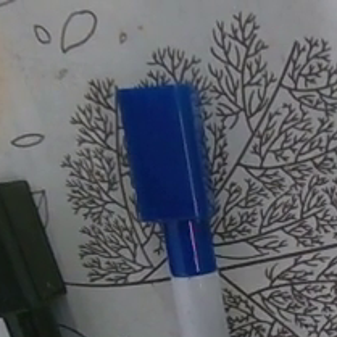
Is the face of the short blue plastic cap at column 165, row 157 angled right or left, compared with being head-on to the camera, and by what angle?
9 degrees left
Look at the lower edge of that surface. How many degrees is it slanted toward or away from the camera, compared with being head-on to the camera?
1 degree away
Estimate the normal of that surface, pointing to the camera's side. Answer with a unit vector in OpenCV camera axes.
(-0.15, 0.03, -0.99)
